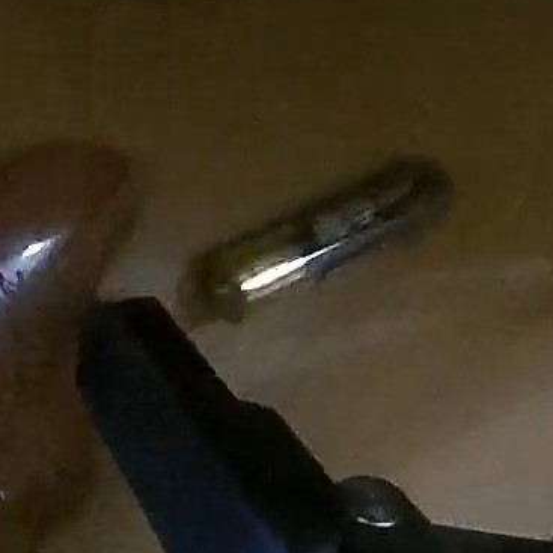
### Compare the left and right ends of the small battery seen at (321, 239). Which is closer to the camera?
The left end.

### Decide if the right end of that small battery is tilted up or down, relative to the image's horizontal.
Up.

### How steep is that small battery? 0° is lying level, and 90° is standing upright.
3°.

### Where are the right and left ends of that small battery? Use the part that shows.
(447, 173) and (191, 298)

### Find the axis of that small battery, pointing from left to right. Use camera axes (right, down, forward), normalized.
(0.78, -0.33, 0.53)

